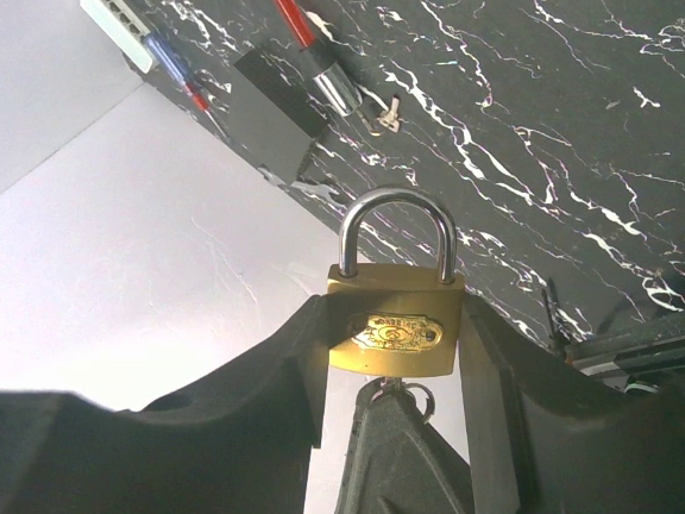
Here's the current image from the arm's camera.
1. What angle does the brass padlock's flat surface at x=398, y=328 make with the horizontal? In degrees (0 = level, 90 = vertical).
50 deg
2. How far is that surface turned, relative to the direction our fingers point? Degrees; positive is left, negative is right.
2
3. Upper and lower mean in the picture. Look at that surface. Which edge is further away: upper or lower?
lower
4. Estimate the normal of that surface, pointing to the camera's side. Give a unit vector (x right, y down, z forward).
x=-0.12, y=0.44, z=-0.89
